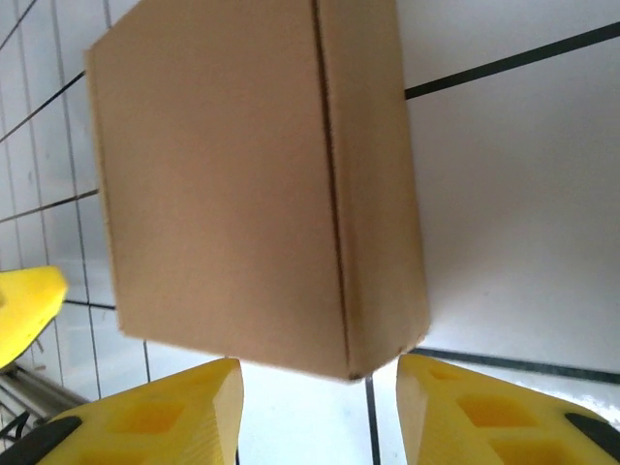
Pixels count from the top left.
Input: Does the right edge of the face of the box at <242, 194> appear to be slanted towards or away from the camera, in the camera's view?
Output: towards the camera
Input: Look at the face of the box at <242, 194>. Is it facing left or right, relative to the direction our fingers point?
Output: left
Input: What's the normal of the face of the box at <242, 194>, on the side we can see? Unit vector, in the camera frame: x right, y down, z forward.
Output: x=-0.62, y=0.07, z=-0.78
